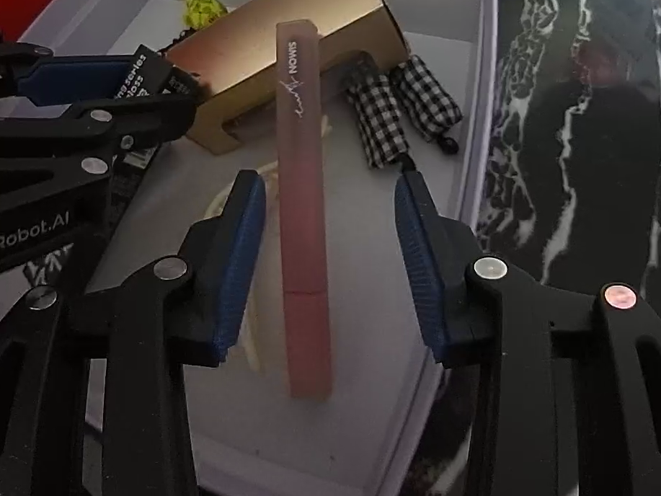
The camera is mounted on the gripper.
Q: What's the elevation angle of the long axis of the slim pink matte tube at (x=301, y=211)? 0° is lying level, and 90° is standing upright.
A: 26°.
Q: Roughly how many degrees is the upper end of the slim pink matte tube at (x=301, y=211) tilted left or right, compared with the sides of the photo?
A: Left by 2°.
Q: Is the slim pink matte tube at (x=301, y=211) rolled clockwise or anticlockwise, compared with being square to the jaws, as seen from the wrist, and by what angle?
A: Anticlockwise by 3°.
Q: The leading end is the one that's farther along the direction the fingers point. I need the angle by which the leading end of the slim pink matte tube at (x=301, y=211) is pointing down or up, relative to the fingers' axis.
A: Up by 59°.
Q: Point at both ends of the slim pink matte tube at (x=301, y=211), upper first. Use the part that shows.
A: (x=296, y=20) and (x=310, y=399)
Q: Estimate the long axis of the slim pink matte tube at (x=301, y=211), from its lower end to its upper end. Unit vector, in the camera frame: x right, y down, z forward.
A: (-0.04, -0.99, -0.13)
